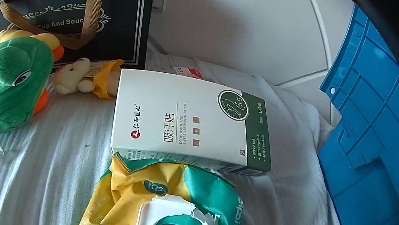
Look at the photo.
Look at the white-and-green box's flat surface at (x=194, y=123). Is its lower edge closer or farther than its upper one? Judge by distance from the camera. Closer.
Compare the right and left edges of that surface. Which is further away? Right.
